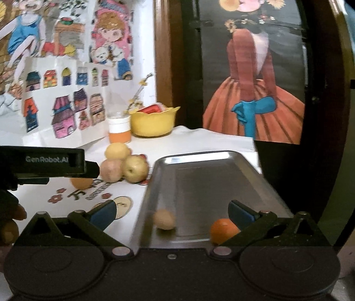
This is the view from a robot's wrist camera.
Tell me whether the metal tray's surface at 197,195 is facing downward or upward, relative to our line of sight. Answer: up
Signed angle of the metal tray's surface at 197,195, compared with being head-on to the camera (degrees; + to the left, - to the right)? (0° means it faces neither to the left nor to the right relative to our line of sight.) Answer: 3
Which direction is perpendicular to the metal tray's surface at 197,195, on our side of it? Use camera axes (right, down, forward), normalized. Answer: (-0.08, -0.94, -0.33)
